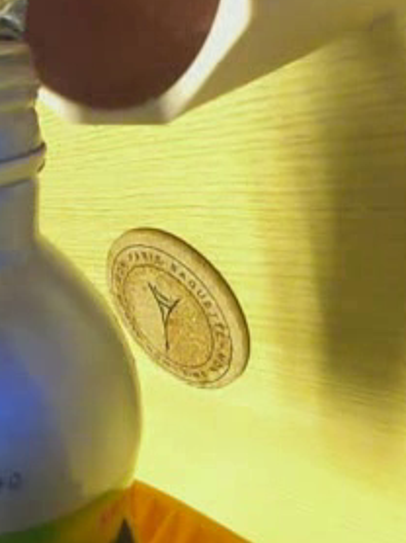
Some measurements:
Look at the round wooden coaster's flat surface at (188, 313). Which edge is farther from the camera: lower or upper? Lower
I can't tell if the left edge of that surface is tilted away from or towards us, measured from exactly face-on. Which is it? Away
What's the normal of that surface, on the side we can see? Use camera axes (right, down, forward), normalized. (-0.59, 0.43, -0.68)
